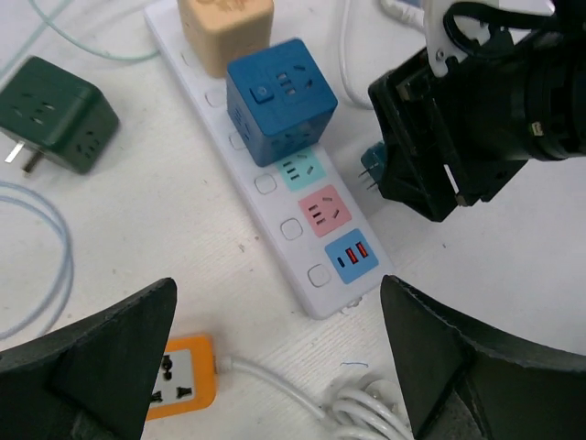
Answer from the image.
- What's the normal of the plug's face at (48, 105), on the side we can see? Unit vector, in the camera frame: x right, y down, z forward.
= (0.16, -0.22, -0.96)
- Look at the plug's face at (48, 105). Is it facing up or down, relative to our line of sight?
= up
